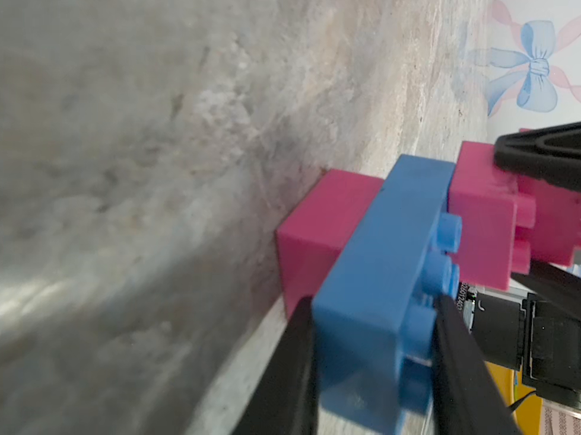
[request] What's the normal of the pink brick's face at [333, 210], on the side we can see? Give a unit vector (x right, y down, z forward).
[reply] (-0.11, -0.78, -0.61)
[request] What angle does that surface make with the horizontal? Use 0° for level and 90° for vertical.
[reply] 88 deg
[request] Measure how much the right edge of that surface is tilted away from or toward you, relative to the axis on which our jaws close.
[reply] 0 deg
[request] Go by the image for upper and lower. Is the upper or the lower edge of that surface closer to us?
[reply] lower
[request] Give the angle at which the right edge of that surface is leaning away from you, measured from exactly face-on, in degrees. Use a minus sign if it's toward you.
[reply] -6
